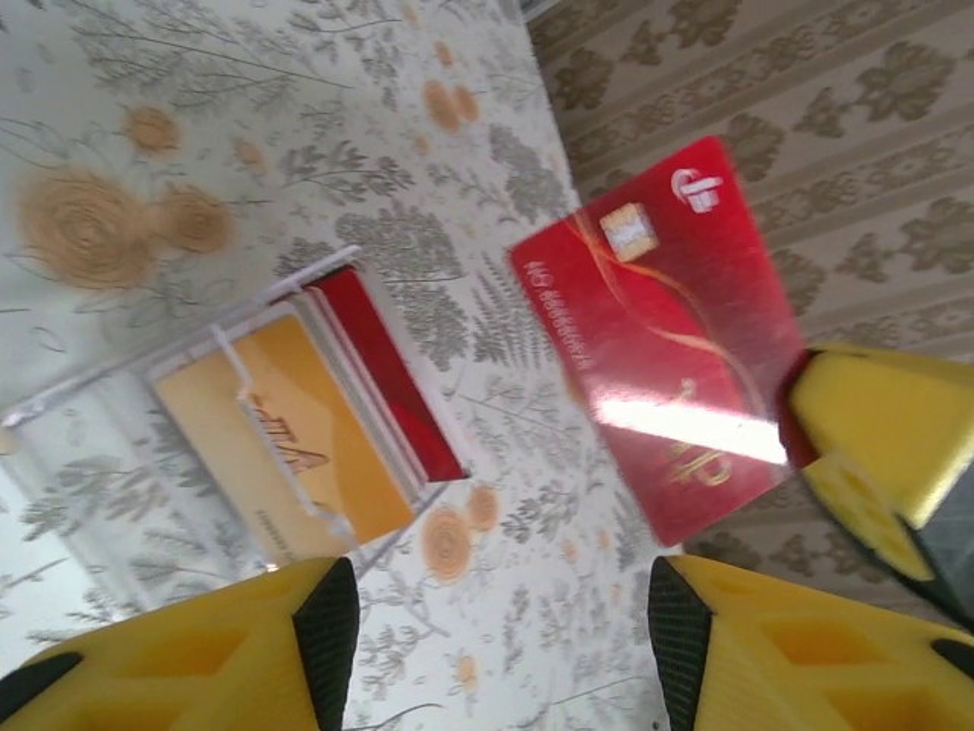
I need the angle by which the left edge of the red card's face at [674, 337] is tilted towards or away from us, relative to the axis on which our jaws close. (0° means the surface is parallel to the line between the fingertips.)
Towards by 7°.
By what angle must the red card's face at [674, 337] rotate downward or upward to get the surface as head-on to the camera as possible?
Turn it up by 11°.
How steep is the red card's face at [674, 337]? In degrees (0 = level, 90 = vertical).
56°.
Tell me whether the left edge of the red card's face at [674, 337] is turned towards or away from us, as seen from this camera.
Towards.
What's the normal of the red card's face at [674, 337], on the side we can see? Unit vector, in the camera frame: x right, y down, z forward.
[0.10, 0.22, -0.97]
